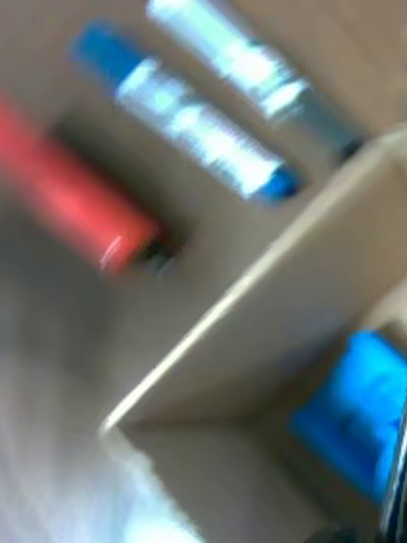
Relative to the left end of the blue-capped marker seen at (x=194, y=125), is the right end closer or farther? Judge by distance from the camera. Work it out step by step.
Ends: right (x=288, y=200); left (x=81, y=35)
Axis, left to right (right, down, forward): x=0.62, y=0.58, z=-0.53
Result: closer
